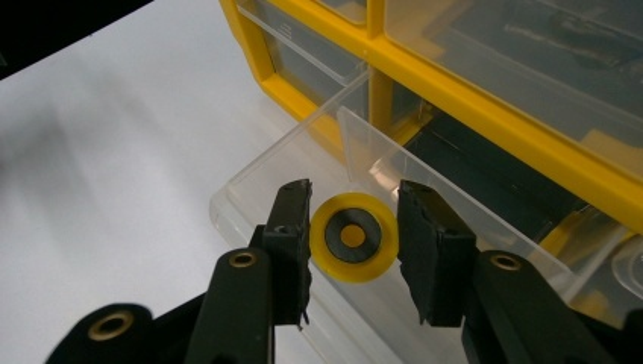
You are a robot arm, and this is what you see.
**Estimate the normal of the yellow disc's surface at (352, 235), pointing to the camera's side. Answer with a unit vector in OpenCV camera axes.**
(-0.04, -0.29, -0.96)

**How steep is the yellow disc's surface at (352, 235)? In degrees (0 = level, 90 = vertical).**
14°

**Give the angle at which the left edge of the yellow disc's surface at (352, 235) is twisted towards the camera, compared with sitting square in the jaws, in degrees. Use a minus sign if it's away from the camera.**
-3

